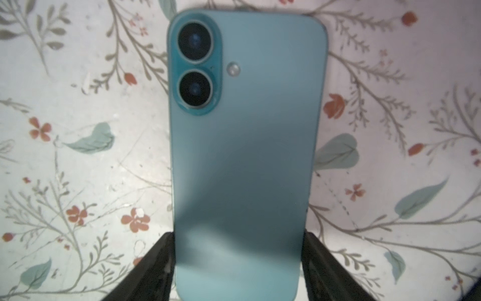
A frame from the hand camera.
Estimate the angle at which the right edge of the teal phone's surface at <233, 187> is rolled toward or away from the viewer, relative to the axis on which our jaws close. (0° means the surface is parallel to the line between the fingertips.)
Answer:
3 degrees toward
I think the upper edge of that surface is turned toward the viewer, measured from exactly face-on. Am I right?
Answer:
yes
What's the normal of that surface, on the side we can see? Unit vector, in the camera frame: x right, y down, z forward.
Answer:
[-0.03, 0.24, -0.97]
